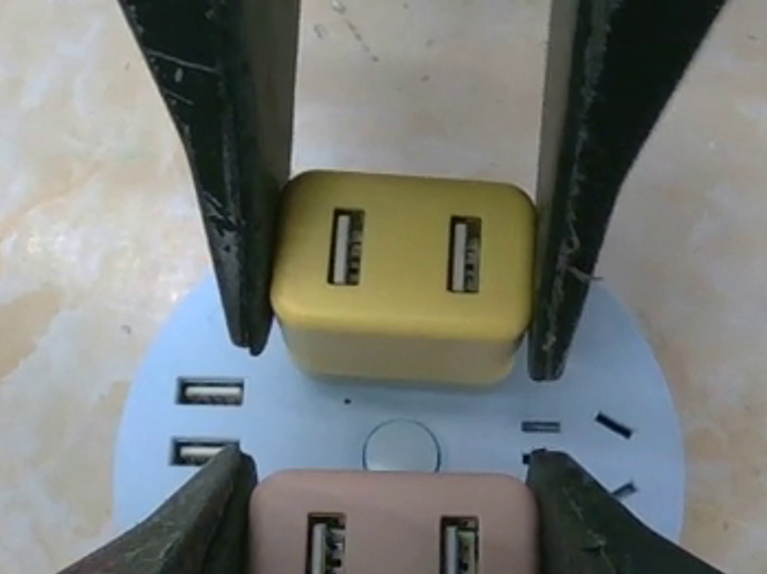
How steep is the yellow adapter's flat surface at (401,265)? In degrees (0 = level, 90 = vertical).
5 deg
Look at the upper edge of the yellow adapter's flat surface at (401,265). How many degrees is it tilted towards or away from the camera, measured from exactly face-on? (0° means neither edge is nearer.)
17 deg away from the camera
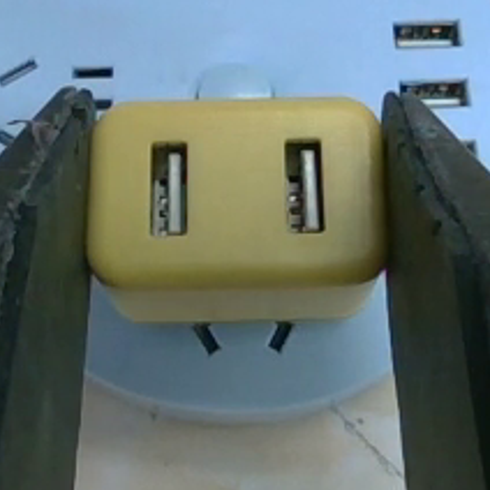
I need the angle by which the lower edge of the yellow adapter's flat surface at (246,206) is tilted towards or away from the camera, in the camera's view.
12 deg towards the camera
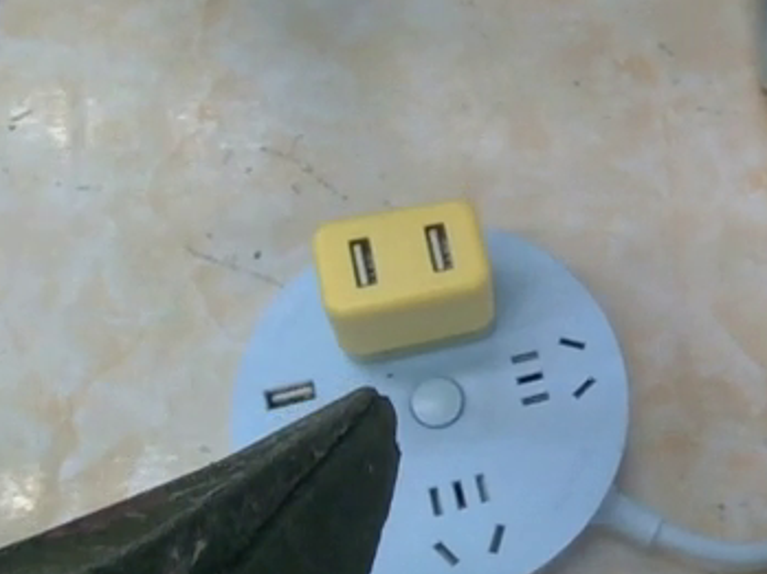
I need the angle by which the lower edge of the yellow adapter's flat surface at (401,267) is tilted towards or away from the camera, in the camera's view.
19 deg towards the camera
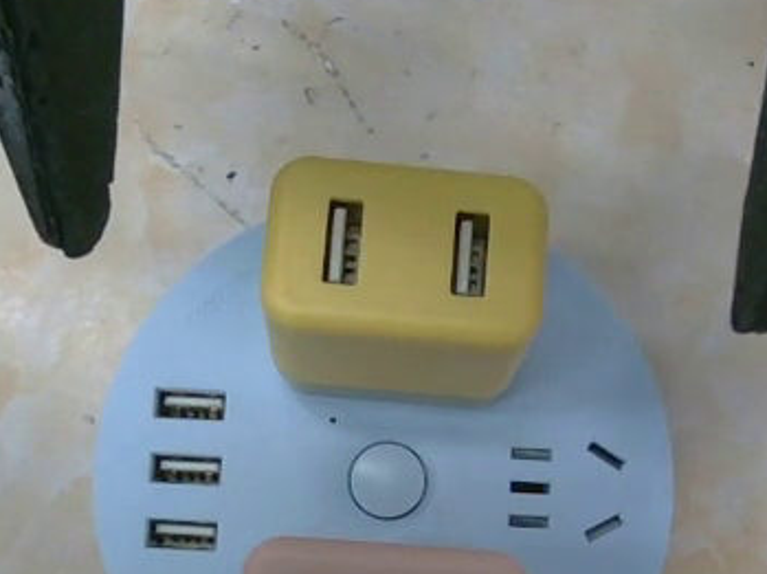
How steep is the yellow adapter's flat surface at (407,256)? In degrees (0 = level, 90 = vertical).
2 deg
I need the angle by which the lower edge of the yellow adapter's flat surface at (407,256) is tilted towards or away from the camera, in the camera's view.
19 deg towards the camera
